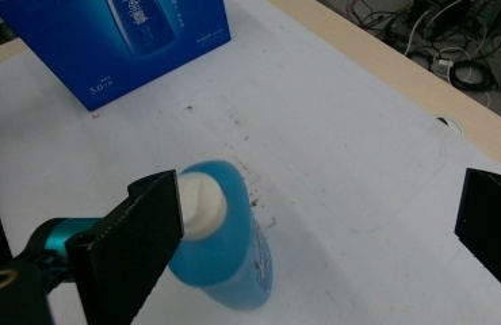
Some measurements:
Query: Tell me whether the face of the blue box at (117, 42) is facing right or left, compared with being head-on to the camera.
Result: Right.
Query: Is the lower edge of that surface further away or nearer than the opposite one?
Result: Further away.
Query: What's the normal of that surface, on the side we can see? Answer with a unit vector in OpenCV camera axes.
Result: x=0.55, y=0.67, z=-0.50
